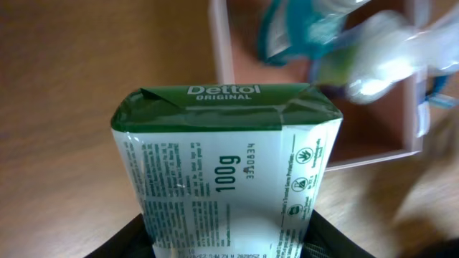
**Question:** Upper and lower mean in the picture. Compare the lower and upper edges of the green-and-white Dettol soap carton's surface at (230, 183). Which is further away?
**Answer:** Lower

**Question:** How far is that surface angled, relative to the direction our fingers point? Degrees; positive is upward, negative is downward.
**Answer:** -5

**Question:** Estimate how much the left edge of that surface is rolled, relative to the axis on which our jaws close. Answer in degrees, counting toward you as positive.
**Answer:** 1

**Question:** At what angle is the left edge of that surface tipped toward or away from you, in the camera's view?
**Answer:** 1 degree toward

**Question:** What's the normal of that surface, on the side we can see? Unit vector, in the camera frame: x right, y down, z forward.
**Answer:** [0.01, 0.51, -0.86]

